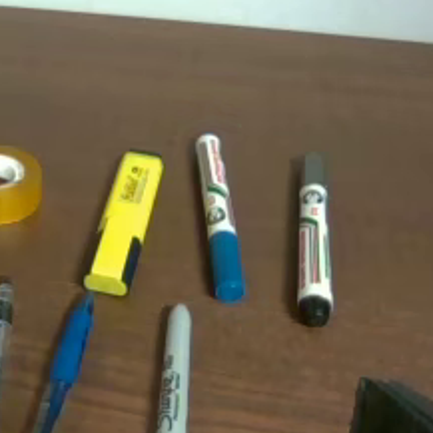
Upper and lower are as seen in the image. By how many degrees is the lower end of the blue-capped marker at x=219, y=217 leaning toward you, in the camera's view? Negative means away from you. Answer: 48
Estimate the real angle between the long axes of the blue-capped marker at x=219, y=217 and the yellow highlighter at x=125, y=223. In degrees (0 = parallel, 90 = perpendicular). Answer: 11°
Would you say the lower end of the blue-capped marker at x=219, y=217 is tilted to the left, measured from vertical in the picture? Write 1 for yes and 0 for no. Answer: 0
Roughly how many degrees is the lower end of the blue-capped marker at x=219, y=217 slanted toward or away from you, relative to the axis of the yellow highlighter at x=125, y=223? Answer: away from me by 3°
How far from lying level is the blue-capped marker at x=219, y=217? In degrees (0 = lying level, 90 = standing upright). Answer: 3°
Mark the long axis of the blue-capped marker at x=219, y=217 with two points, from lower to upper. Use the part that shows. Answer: x=232, y=302 and x=206, y=134
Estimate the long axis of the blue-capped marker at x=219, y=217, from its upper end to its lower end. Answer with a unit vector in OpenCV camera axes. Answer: (0.10, 0.68, -0.73)
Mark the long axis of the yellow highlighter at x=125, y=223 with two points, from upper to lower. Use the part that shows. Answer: x=145, y=153 and x=104, y=294
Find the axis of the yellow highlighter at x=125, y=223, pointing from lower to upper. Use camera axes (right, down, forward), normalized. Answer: (0.09, -0.63, 0.77)
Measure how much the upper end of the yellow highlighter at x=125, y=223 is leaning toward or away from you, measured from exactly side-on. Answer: away from me by 49°
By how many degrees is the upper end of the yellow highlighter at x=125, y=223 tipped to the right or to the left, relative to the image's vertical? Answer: to the right by 16°
